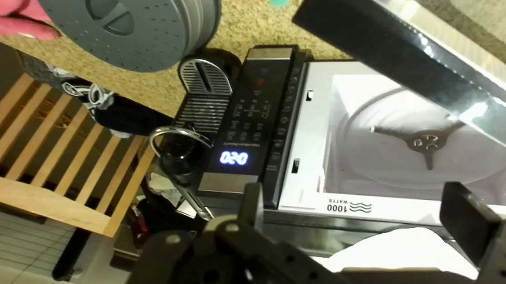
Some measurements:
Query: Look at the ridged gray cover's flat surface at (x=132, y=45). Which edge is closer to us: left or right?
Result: the right edge
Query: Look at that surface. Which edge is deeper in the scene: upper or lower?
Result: the lower edge
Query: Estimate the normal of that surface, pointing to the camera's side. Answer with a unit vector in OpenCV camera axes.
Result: x=-0.23, y=0.79, z=-0.56
